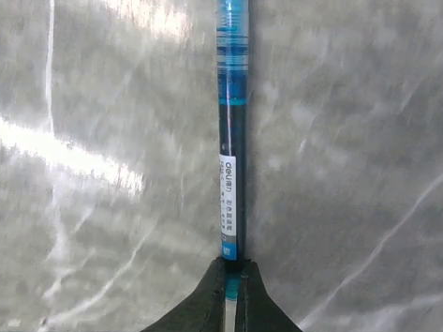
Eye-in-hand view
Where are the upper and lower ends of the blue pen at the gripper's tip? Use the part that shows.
(231,0) and (233,271)

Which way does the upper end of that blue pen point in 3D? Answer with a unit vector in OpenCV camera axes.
(-0.02, -0.97, -0.26)

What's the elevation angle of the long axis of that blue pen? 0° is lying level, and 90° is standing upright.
1 degree

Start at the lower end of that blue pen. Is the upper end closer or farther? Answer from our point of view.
closer

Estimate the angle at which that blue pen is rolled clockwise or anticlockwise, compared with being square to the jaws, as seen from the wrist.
1 degree clockwise

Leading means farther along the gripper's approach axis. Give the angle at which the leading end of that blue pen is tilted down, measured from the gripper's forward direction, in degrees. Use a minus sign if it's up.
-64

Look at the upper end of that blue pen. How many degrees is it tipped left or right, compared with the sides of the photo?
0 degrees

